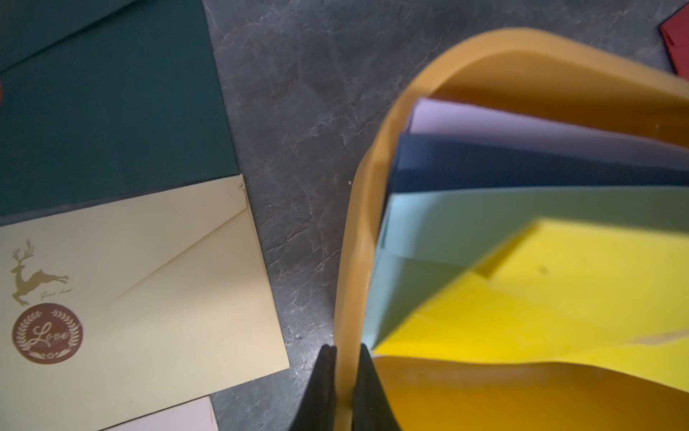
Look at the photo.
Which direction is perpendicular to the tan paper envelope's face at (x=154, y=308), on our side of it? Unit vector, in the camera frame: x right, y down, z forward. (0.18, 0.09, -0.98)
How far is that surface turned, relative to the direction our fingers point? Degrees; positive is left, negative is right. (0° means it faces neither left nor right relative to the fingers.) -11
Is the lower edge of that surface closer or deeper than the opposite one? Deeper
